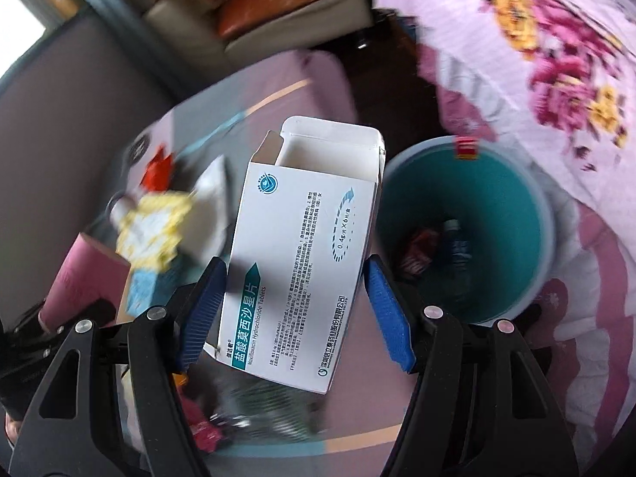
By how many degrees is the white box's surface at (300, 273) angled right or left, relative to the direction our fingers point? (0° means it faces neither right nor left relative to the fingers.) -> 10° left.
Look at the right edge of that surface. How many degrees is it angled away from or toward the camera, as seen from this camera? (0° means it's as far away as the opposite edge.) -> 8° toward.
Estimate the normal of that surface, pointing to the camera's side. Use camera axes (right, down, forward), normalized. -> [-0.08, 0.04, -1.00]
